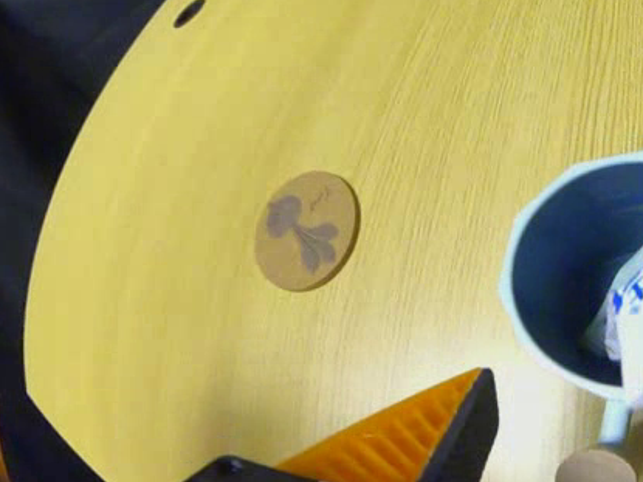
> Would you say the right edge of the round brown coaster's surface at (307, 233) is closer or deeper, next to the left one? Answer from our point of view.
Closer.
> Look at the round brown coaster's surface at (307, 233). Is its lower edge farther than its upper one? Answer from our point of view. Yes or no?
No.
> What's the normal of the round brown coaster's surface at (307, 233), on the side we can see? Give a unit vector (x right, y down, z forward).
[-0.61, -0.34, -0.72]
